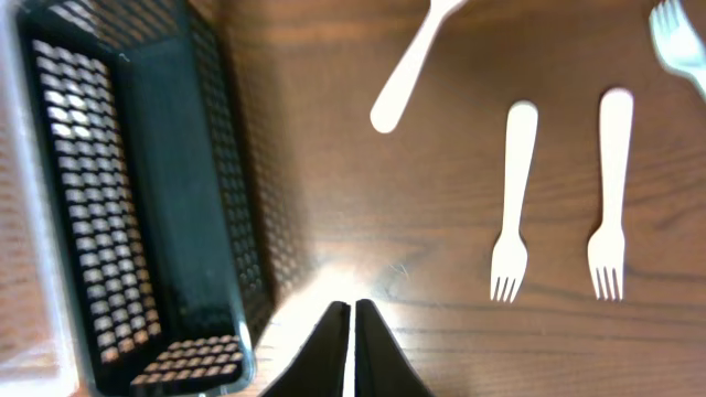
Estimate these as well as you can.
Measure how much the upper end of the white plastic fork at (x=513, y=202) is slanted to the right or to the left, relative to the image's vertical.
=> To the right by 5 degrees
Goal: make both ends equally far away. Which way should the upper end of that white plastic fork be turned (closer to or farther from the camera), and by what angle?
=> Turn it farther from the camera by 3 degrees
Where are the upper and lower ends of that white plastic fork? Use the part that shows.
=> (x=522, y=101) and (x=504, y=301)
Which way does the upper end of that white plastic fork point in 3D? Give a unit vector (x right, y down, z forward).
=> x=0.06, y=-1.00, z=-0.07
